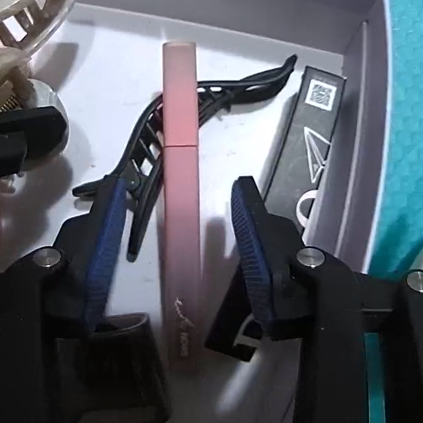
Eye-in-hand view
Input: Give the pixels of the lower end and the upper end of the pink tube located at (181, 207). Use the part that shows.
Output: (184, 370) and (178, 41)
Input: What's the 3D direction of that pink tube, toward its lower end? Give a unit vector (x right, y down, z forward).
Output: (0.03, 1.00, 0.05)
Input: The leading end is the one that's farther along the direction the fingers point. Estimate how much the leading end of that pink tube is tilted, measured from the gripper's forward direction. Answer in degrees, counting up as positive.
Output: 59
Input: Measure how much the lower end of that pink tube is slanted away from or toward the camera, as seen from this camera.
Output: 3° away from the camera
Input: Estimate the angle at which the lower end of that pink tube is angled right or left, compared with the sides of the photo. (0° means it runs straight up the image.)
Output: 1° right
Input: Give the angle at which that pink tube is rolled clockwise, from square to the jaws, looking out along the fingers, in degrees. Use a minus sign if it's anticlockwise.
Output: -1
